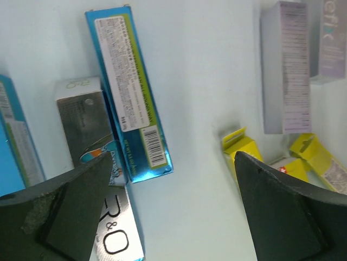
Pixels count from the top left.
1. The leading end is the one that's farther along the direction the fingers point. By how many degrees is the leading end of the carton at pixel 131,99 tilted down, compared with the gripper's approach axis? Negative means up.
-44
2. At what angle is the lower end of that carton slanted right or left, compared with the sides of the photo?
right by 15 deg
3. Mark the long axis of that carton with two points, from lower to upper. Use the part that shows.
153,178 and 107,8
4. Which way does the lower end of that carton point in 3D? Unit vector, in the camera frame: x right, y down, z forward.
[0.26, 0.96, 0.06]
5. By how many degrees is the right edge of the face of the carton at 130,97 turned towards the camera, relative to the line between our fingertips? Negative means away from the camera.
-12
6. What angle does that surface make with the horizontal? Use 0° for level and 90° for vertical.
1 deg
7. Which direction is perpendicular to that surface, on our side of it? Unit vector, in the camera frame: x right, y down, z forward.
[0.20, 0.00, -0.98]
